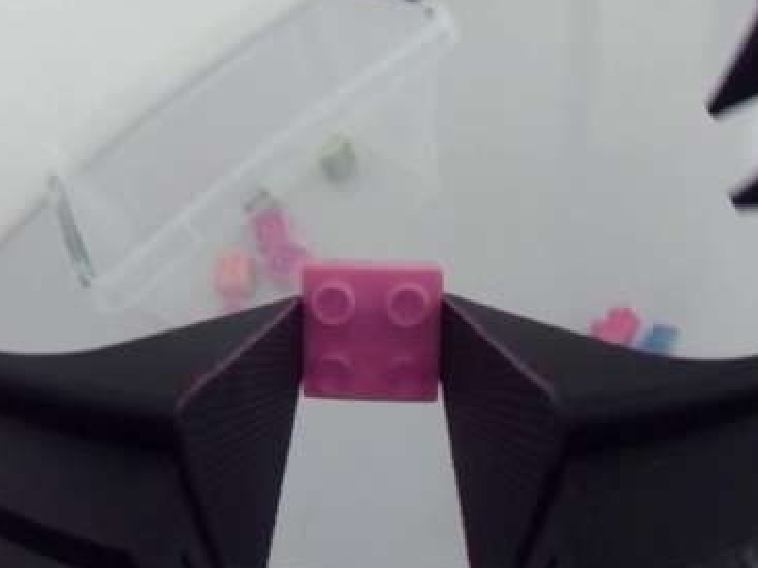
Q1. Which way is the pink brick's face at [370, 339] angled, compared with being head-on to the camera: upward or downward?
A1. downward

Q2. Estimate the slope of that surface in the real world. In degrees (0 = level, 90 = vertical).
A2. 39 deg

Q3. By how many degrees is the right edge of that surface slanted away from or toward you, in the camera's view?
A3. toward me by 3 deg

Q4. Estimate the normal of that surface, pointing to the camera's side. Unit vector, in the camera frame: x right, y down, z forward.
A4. (-0.03, 0.17, -0.98)

